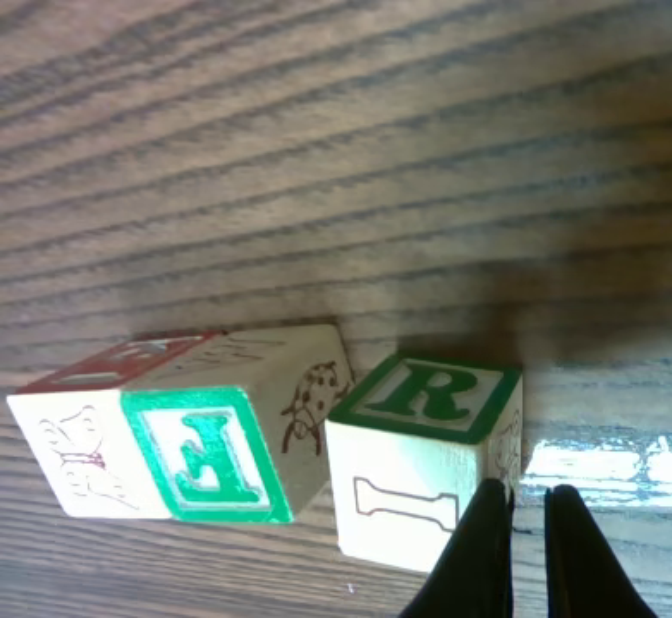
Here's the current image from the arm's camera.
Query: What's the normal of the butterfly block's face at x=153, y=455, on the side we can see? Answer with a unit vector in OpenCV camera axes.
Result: x=-0.52, y=0.34, z=-0.78
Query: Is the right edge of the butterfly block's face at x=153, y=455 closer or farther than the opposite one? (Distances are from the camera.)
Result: closer
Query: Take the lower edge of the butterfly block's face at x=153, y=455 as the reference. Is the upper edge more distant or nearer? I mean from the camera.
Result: nearer
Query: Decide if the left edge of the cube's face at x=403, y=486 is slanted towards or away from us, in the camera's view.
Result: away
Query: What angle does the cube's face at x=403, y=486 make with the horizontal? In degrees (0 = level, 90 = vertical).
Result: 6 deg
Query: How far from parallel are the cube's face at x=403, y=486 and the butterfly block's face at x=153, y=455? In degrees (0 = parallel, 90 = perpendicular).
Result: 5 deg
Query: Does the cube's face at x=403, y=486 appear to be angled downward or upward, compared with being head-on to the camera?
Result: down
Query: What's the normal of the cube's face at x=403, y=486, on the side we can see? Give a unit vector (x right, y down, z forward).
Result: x=-0.57, y=0.26, z=-0.78
